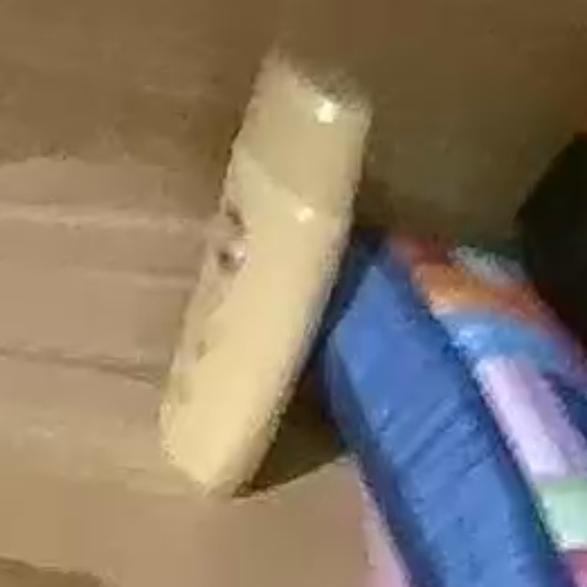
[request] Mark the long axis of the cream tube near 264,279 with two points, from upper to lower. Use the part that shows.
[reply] 318,65 and 193,490
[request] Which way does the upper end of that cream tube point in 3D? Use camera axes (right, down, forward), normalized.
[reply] (0.32, -0.85, -0.41)
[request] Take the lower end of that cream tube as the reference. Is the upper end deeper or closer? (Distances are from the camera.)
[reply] Closer.
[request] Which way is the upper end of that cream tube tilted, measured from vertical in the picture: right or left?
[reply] Right.
